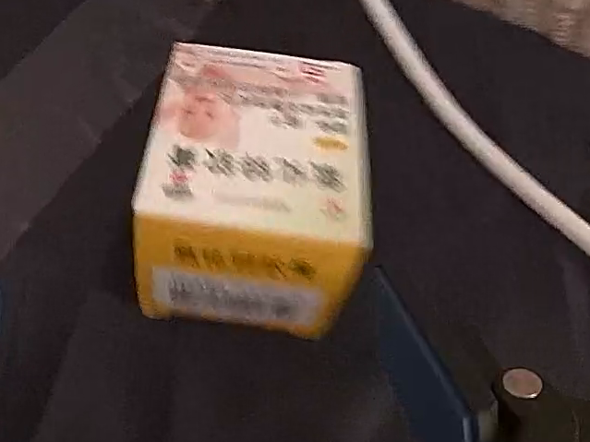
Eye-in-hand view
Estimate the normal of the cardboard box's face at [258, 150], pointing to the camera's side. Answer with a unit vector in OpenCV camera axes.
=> x=0.18, y=-0.52, z=-0.83
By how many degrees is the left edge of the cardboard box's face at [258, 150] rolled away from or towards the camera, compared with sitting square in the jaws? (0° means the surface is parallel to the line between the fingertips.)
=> 0°
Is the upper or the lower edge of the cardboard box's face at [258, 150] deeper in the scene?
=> The upper edge
